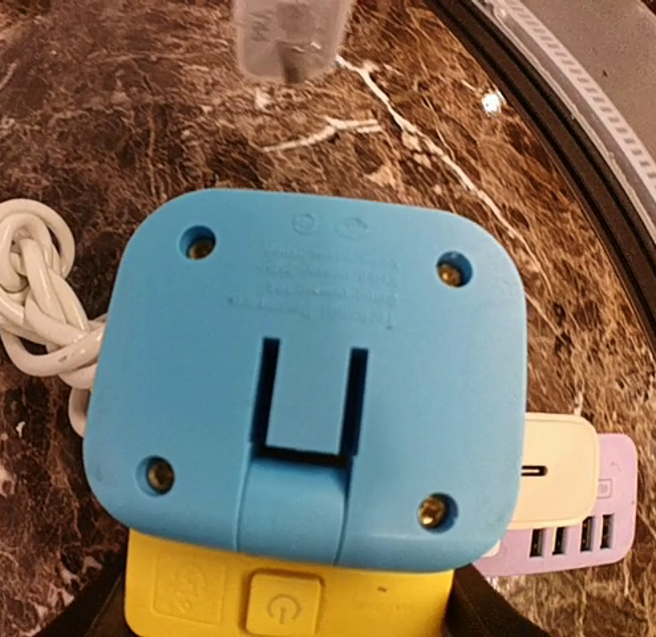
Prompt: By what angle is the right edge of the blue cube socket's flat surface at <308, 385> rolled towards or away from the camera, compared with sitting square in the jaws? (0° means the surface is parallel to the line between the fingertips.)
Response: Towards by 3 degrees

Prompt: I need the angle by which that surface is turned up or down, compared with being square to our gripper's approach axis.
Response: Up by 39 degrees

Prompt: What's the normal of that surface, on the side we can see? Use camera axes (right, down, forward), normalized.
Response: (0.03, -0.27, -0.96)

